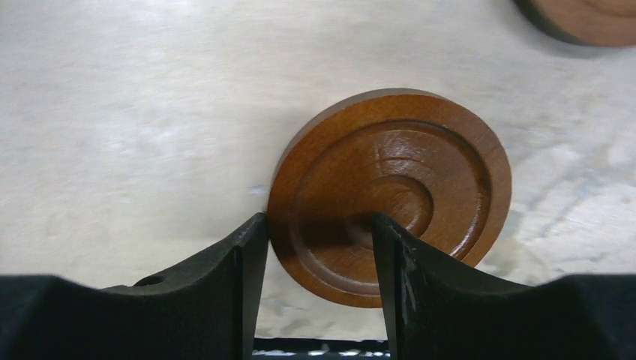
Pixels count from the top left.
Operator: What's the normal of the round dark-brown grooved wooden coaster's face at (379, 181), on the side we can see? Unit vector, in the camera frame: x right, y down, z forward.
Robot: x=0.05, y=0.44, z=-0.90
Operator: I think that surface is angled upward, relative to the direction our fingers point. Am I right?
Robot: Yes.
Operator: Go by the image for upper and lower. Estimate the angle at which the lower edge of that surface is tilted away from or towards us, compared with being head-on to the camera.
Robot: Away from us by 27 deg.
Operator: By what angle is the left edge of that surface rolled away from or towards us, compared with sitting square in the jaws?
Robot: Towards us by 4 deg.
